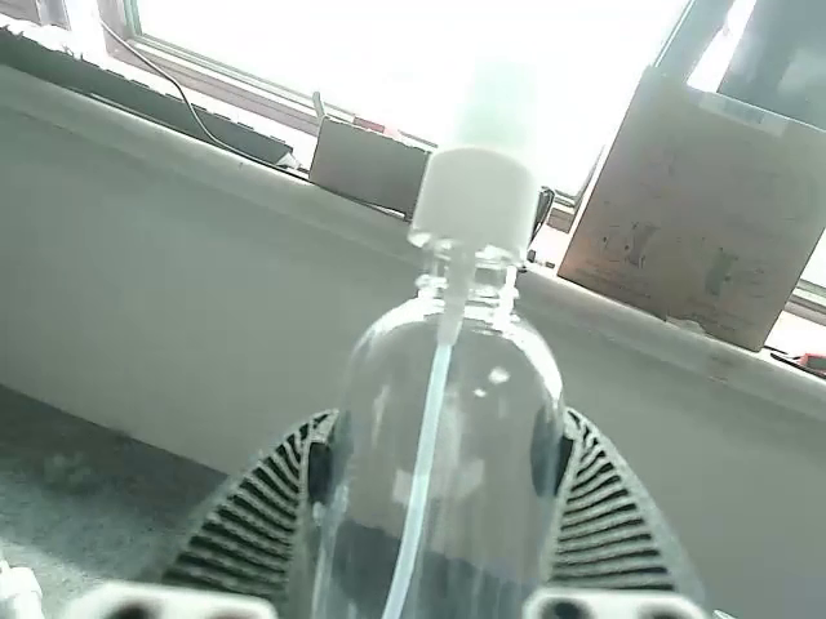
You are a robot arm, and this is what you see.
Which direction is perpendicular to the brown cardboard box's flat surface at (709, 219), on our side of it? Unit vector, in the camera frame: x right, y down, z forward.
[-0.13, 0.17, -0.98]
